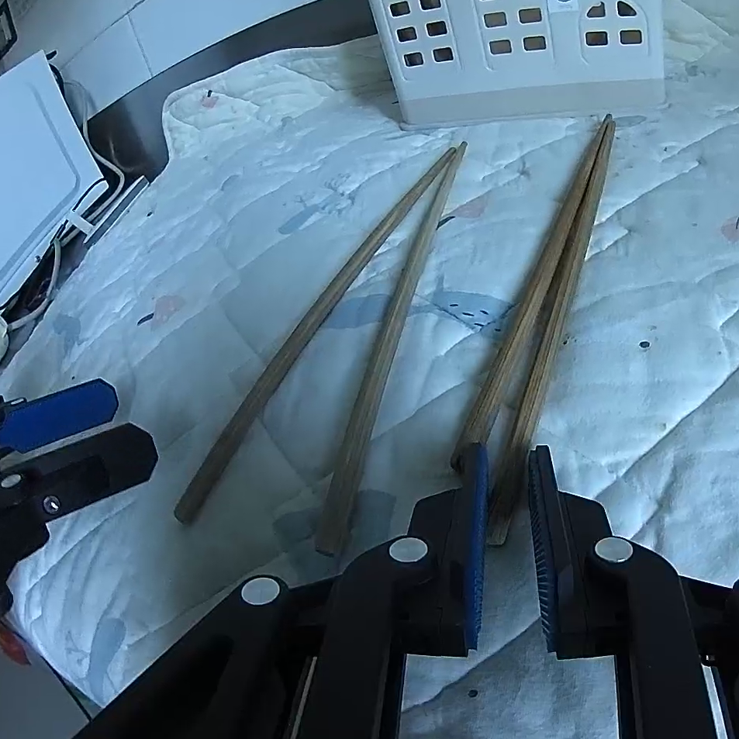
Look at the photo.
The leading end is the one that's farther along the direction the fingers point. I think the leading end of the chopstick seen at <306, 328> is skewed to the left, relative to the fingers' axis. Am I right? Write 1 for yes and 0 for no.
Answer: 0
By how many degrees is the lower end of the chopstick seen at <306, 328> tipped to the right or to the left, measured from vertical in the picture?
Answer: Left by 36 deg.
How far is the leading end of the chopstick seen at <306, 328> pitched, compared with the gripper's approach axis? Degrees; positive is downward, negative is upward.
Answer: -37
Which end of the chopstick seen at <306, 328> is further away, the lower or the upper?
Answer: Upper.
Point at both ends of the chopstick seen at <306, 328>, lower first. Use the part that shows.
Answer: <180, 522> and <455, 149>
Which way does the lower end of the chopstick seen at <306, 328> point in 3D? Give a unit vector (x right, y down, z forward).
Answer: x=-0.49, y=0.77, z=-0.42
